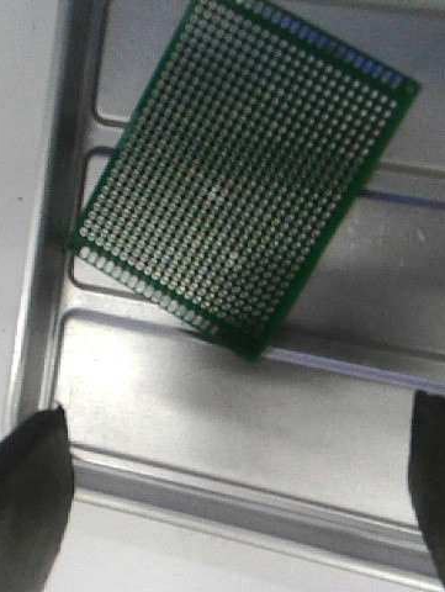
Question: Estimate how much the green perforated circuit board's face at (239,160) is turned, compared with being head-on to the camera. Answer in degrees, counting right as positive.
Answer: -10

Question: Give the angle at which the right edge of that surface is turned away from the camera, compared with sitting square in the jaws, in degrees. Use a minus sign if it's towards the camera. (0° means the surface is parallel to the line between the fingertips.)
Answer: -10

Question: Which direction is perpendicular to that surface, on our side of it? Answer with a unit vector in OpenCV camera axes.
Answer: (-0.20, 0.09, -0.98)

